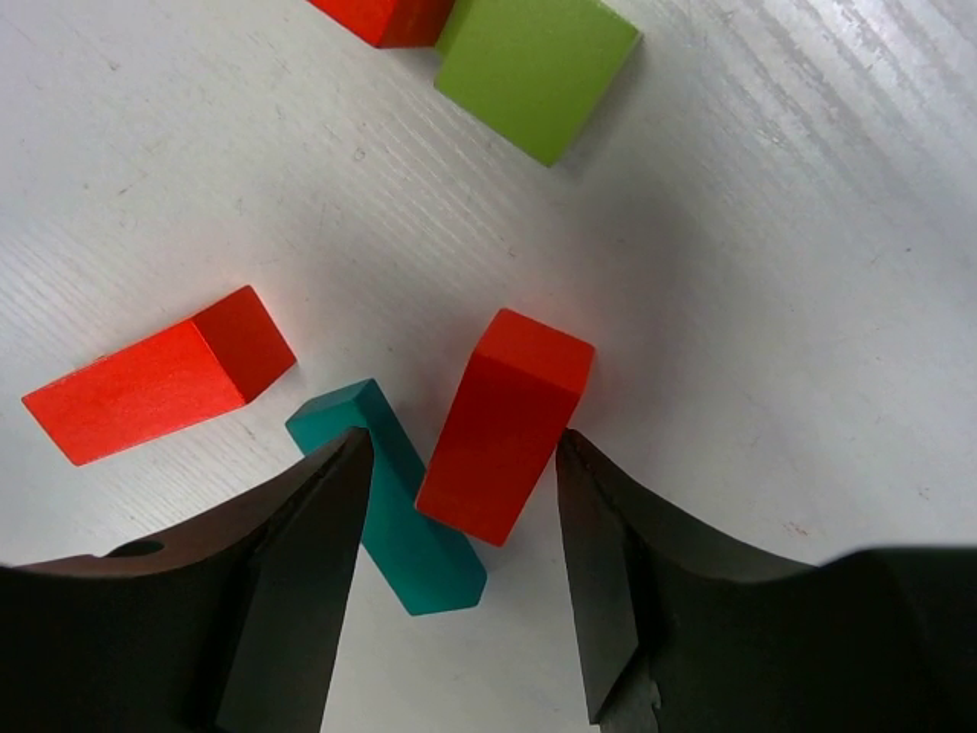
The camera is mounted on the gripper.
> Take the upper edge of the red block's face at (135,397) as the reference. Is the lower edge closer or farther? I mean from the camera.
farther
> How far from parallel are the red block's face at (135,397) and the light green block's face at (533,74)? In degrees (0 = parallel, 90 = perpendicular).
2 degrees
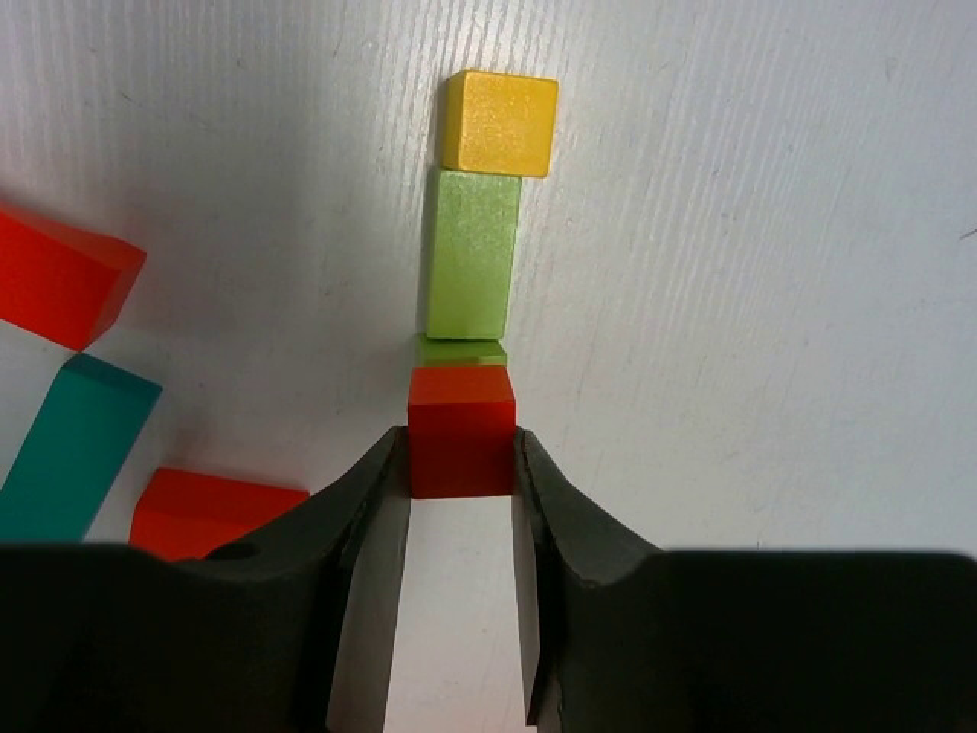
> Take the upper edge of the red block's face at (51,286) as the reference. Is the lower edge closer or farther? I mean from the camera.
farther
